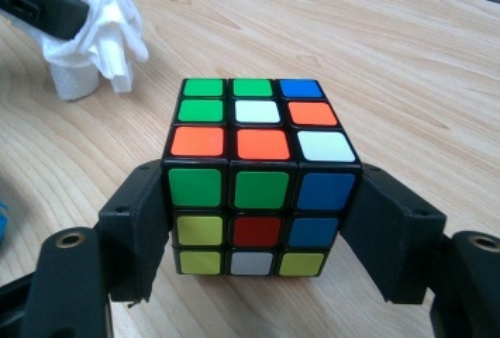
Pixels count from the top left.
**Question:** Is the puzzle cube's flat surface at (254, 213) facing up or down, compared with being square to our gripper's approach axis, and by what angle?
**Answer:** down by 21°

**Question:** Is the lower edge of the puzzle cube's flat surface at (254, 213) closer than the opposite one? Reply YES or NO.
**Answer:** NO

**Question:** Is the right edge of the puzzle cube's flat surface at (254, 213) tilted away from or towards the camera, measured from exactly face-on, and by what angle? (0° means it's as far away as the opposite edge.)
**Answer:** away by 5°

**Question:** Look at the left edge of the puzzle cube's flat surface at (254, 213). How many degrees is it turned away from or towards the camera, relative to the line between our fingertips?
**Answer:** away by 1°

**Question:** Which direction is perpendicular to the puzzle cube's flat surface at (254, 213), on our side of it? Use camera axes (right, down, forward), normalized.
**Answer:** [0.05, 0.61, -0.79]

